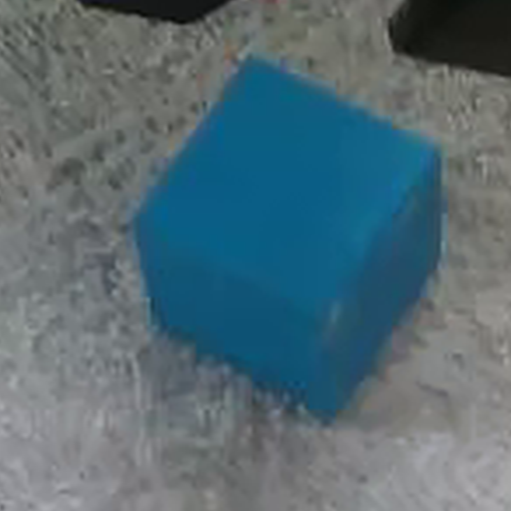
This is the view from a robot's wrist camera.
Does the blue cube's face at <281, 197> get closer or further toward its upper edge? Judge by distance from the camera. Further
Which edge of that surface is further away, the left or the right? Left
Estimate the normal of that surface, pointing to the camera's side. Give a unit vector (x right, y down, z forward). x=-0.15, y=-0.37, z=-0.92
